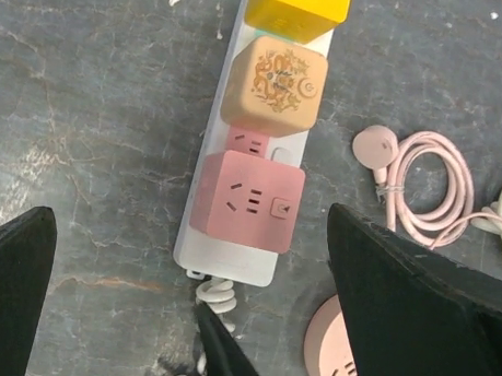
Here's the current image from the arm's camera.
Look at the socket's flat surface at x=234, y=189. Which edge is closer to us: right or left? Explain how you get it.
Normal (right, down, forward): (0.32, 0.01, -0.95)
Result: left

